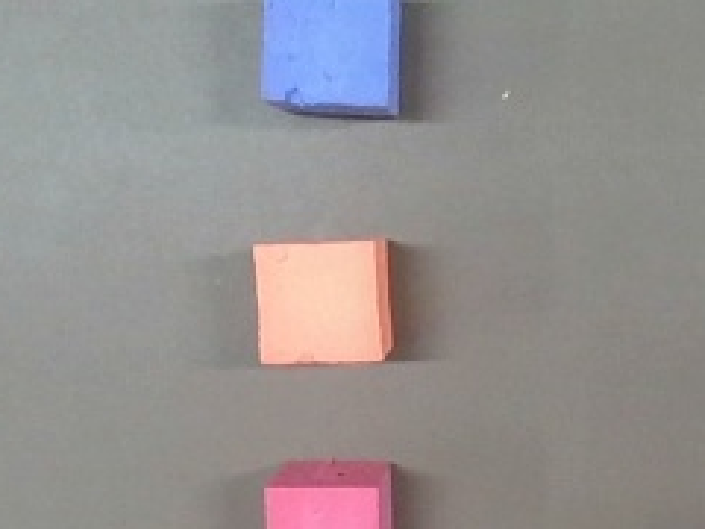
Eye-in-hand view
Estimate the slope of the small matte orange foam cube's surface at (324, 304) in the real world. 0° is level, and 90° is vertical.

1 degree.

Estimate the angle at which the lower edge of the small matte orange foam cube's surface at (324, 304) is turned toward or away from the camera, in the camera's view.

Away by 6 degrees.

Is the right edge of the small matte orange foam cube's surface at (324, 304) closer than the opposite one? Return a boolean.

True

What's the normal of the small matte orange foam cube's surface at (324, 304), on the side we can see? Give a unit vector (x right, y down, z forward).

[-0.12, 0.07, -0.99]

